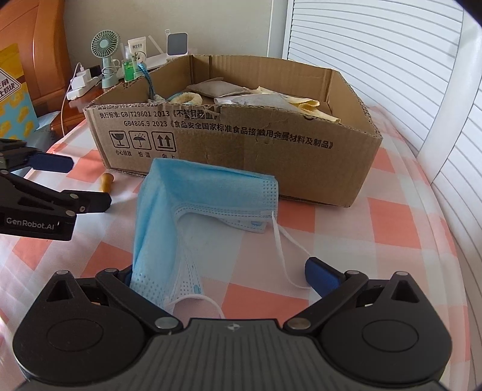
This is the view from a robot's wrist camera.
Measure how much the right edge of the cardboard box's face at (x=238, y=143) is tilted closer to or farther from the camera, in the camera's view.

closer to the camera by 14 degrees

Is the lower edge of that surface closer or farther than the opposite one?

farther

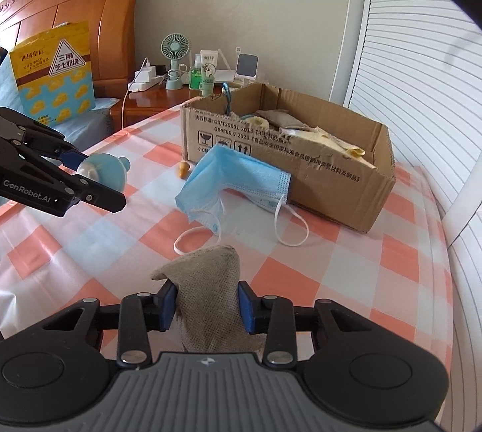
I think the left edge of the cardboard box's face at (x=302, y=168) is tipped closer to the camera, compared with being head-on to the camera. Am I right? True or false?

false

